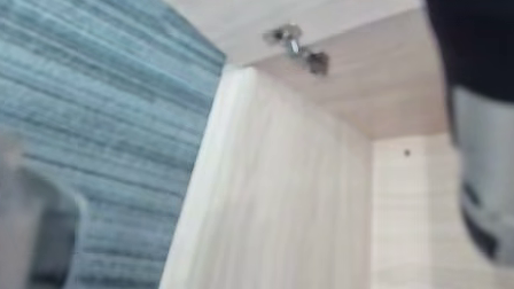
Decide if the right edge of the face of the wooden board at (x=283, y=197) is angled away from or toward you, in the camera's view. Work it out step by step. Normal (right, down, forward): (0.64, -0.05, -0.77)
Result: away
